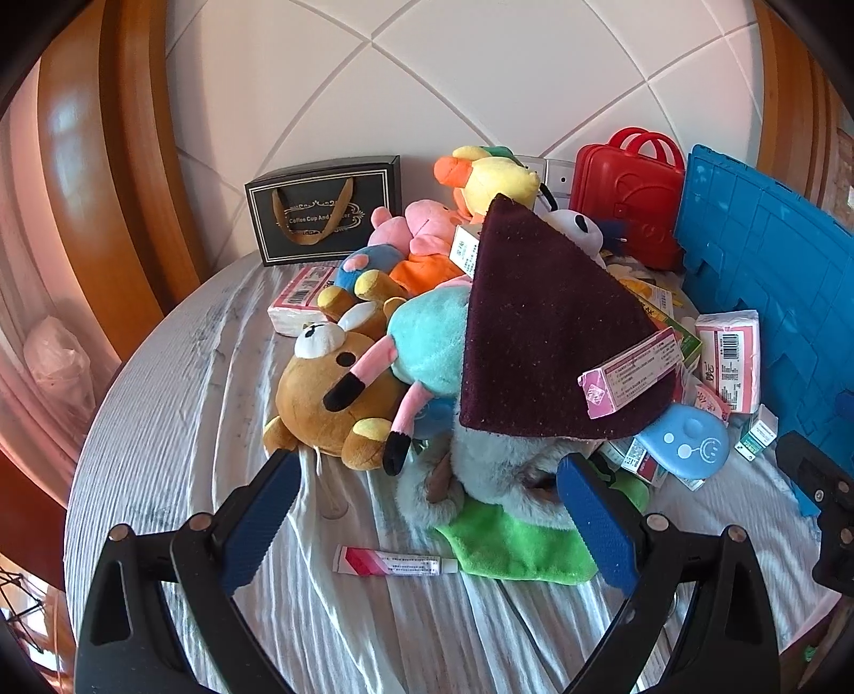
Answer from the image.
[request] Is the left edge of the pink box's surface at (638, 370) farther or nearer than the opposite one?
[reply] Nearer
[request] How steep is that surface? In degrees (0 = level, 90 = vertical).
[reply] 40°
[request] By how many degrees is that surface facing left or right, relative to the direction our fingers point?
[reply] 18° right
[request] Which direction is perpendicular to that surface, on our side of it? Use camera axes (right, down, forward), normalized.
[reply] (0.30, -0.21, -0.93)
